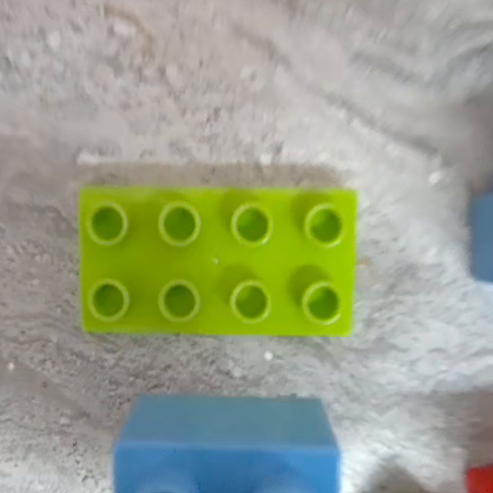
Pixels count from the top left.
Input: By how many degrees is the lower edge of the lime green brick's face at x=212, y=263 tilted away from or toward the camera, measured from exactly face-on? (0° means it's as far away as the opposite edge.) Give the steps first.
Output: Normal (right, down, forward): (0.02, 0.01, -1.00)
Result: 2 degrees away
